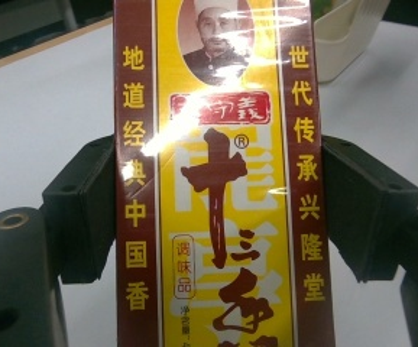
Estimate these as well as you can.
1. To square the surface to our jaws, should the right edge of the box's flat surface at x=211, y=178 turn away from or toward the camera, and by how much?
turn it 2 deg toward the camera
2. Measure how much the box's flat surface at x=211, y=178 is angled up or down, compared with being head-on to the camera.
5 deg up
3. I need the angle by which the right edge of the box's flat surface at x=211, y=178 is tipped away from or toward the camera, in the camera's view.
5 deg away
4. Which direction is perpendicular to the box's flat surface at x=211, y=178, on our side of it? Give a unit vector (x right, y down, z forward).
(0.07, -0.11, -0.99)
